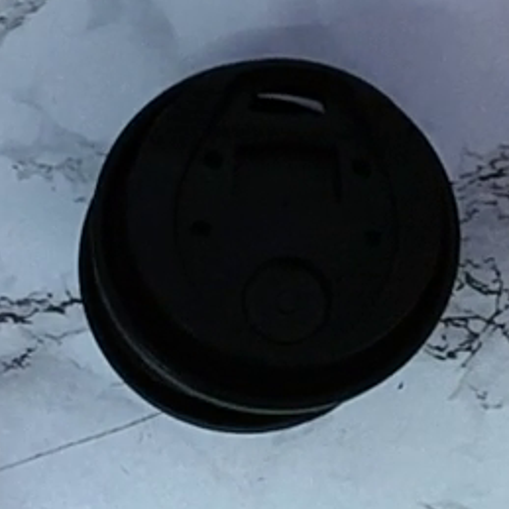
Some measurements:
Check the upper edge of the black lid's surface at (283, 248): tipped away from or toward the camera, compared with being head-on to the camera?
away from the camera
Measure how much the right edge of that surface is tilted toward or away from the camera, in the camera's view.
8 deg away from the camera
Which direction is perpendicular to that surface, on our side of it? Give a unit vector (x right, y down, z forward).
(0.10, -0.16, -0.98)
